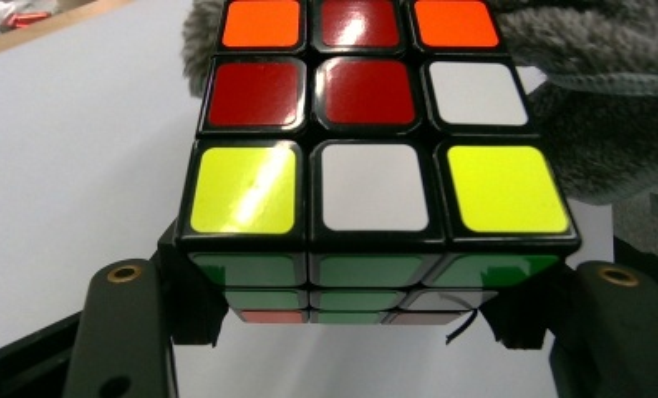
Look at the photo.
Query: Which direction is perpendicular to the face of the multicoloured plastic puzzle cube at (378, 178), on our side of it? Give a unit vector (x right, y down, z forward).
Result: (0.03, -0.43, -0.90)
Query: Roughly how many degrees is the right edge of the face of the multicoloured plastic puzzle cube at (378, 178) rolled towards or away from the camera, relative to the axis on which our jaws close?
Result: 1 degree towards the camera.
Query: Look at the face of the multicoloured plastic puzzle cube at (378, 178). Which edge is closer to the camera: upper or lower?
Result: The lower edge.
